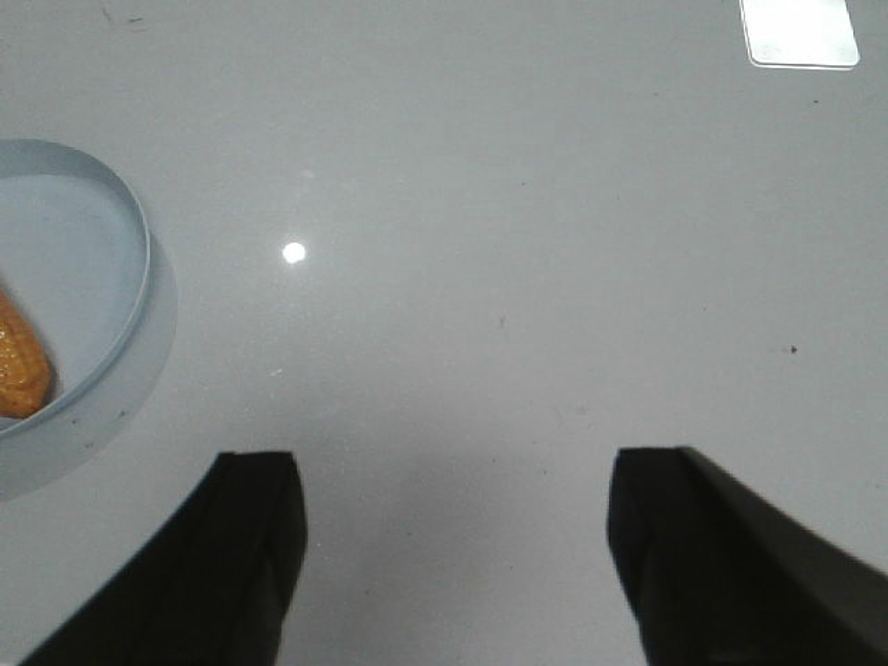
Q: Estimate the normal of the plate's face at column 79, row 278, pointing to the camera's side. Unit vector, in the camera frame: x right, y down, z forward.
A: [-0.01, -0.40, -0.91]
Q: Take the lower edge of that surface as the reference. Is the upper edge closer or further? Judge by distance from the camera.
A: further
